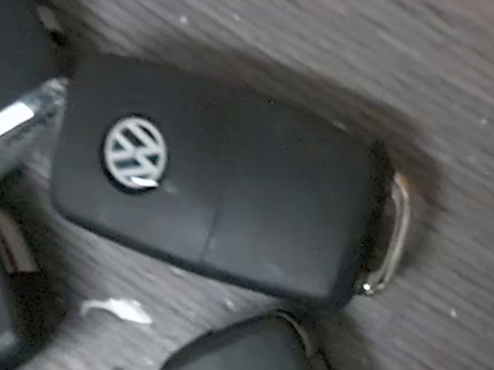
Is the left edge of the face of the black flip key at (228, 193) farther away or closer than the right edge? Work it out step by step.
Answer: Normal (right, down, forward): (-0.31, -0.04, -0.95)
Result: Farther away
